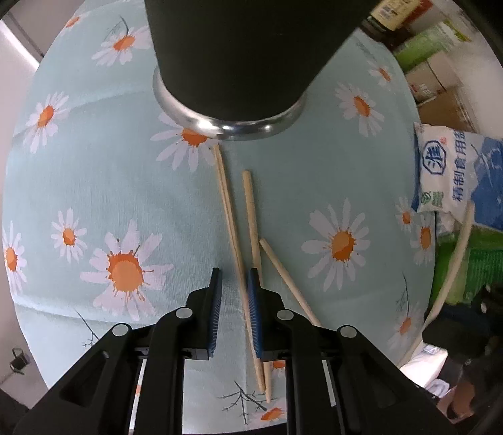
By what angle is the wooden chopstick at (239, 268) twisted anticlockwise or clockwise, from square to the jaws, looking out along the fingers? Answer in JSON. {"direction": "anticlockwise", "degrees": 11}
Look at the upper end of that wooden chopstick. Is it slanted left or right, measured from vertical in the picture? Left
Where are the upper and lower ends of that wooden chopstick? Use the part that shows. (216, 144) and (263, 391)
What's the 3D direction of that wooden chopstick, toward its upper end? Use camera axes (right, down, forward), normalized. (-0.18, -0.98, -0.02)
